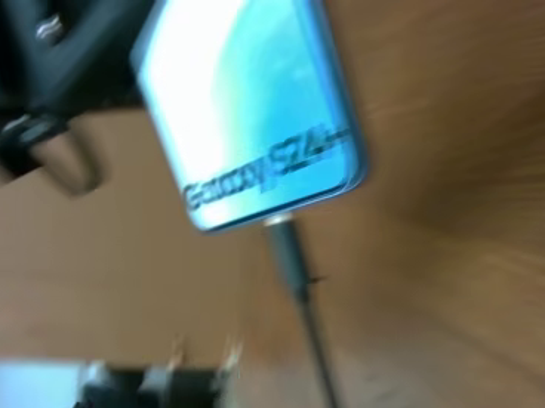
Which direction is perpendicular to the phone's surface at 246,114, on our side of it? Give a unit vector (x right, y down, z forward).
[-0.68, 0.22, -0.70]
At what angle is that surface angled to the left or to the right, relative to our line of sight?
46 degrees to the left
